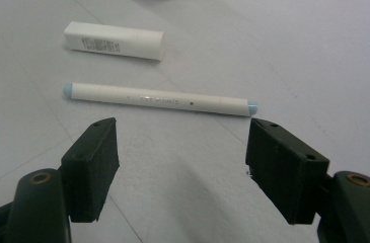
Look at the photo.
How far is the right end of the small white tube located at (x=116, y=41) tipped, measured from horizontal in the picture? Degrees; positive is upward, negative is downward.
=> -7
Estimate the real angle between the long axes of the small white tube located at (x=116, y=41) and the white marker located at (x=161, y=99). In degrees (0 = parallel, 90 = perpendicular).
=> 6 deg
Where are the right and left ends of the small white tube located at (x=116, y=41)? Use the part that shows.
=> (x=164, y=46) and (x=64, y=35)
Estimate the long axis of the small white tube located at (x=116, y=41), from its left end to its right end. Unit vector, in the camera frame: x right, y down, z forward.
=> x=0.99, y=0.16, z=-0.02
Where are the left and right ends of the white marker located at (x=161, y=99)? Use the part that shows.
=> (x=63, y=90) and (x=257, y=108)
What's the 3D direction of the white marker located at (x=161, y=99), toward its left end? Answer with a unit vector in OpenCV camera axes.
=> x=-0.99, y=-0.10, z=-0.07
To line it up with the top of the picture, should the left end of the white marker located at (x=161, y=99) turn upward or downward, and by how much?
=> turn it 5 deg downward
